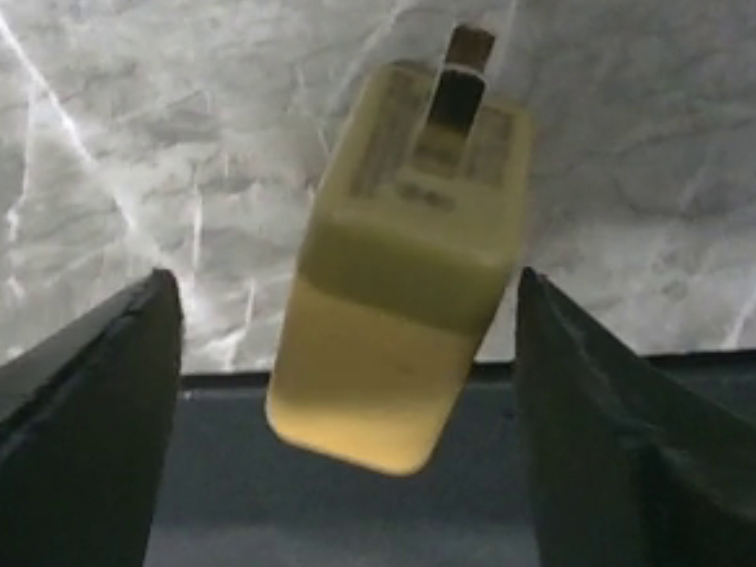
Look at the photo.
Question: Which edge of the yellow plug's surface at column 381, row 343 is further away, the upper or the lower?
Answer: Lower

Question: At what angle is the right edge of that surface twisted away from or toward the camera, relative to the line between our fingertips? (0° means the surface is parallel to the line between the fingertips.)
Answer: 11° toward

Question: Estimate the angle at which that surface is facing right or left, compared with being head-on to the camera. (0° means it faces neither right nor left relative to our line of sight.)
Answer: 15° left

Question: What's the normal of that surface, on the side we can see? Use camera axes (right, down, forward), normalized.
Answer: x=-0.20, y=0.60, z=-0.78

